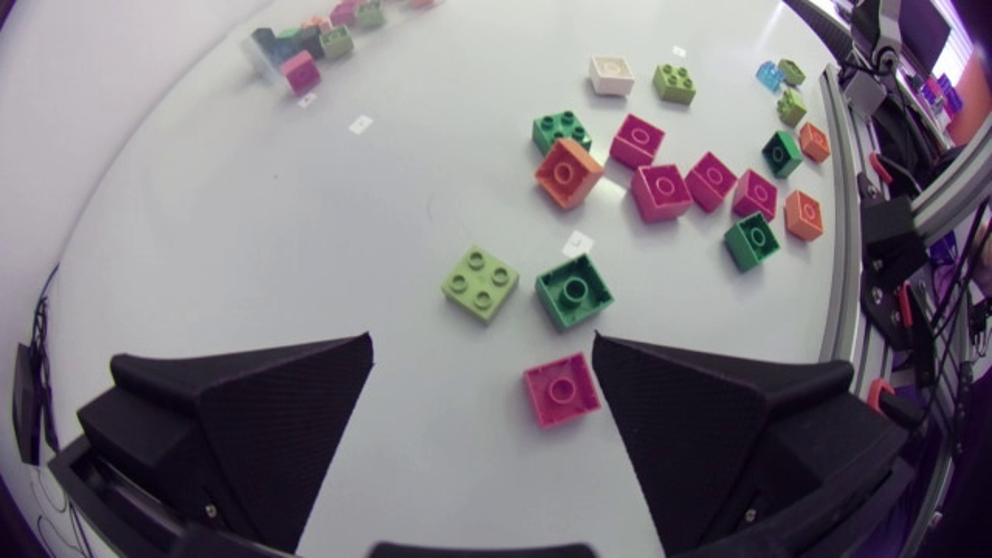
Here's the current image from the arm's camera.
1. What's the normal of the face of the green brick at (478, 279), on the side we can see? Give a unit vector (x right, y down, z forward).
x=-0.01, y=-0.32, z=-0.95
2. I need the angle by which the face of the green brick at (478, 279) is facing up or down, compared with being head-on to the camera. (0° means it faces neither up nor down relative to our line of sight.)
19 degrees up
